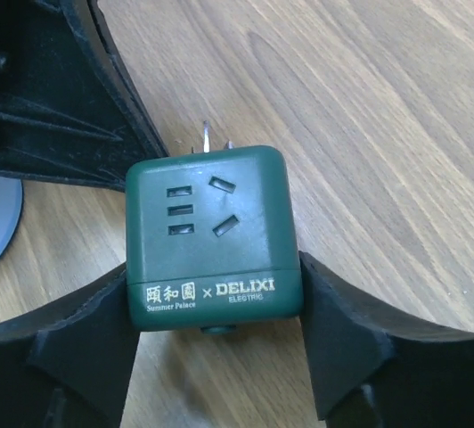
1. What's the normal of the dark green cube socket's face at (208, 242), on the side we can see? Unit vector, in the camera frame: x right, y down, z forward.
x=-0.05, y=-0.28, z=-0.96
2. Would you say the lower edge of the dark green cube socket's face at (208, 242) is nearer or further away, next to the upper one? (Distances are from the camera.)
Nearer.
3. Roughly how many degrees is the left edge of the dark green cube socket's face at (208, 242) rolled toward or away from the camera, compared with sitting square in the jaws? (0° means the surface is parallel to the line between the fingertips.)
Away by 3 deg.
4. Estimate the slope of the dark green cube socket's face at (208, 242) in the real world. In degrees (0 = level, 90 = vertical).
4 deg.
